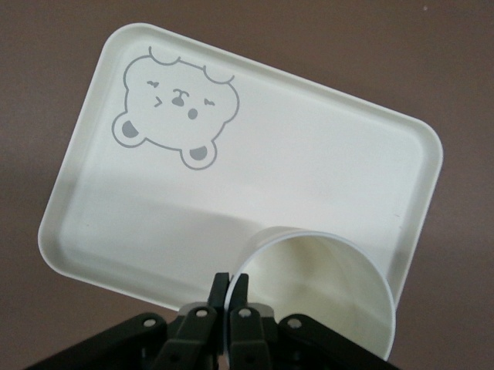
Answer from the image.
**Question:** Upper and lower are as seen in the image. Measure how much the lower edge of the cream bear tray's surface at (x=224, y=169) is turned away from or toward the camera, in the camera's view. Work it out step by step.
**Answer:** Normal (right, down, forward): x=0.04, y=-0.03, z=-1.00
Result: 5 degrees toward the camera.

